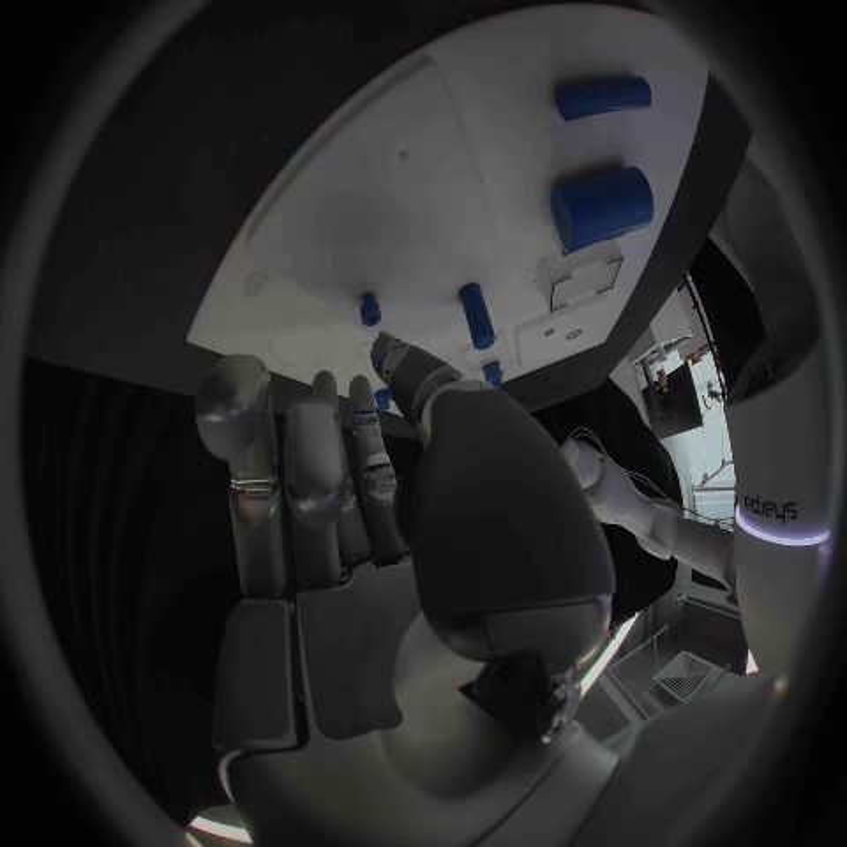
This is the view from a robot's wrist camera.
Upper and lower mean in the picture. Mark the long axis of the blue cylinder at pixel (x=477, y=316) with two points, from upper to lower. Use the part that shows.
(x=467, y=284) and (x=486, y=348)
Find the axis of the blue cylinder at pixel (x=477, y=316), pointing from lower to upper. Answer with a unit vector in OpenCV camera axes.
(-0.22, -0.96, 0.19)
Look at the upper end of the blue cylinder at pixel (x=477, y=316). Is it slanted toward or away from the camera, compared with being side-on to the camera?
Away from the camera.
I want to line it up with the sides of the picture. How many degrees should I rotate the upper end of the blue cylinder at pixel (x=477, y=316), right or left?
Turn it right by 16°.
